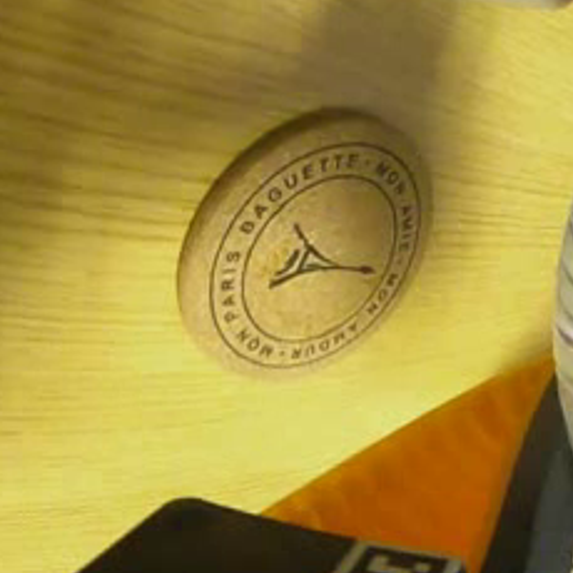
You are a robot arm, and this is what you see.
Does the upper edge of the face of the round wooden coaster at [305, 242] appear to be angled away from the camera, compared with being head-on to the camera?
Nope
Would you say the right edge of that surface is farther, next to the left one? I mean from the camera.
Yep
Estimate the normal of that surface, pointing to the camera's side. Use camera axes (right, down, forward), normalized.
[0.62, 0.41, -0.66]
